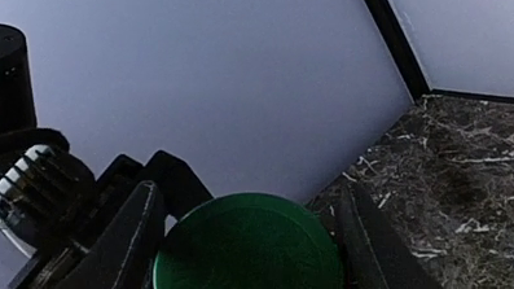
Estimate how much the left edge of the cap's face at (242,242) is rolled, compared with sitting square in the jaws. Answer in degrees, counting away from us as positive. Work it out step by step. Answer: Normal (right, down, forward): x=-0.11, y=-0.47, z=-0.88
Line between the fingertips: x=1.00, y=-0.01, z=0.01
Result: 7
